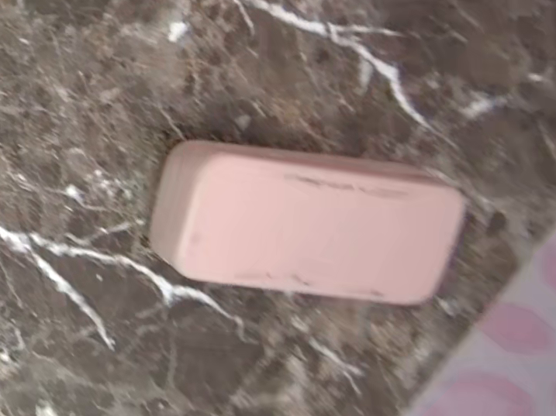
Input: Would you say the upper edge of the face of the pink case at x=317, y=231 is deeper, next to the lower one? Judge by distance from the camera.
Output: No
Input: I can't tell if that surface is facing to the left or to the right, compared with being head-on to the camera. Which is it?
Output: Right
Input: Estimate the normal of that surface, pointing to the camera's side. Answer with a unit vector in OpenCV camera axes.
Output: (0.65, 0.38, -0.65)
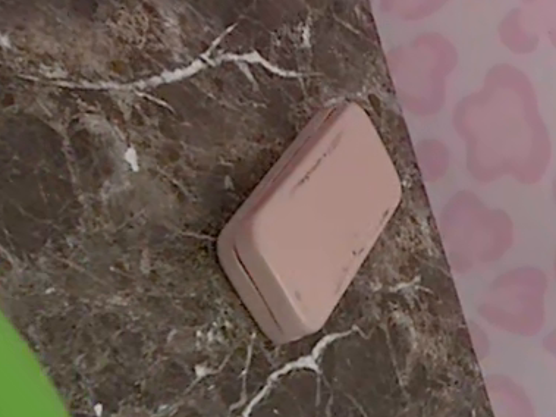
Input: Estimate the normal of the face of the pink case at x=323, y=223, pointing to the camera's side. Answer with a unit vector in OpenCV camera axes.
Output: (0.77, -0.28, -0.58)
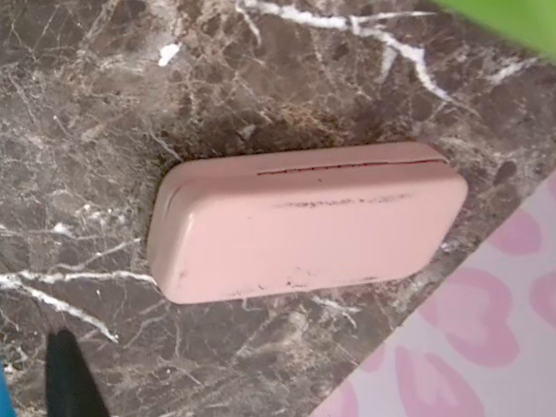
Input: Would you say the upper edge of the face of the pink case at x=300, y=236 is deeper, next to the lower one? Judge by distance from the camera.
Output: No
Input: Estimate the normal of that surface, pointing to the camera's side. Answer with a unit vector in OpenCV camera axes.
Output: (0.53, 0.64, -0.56)
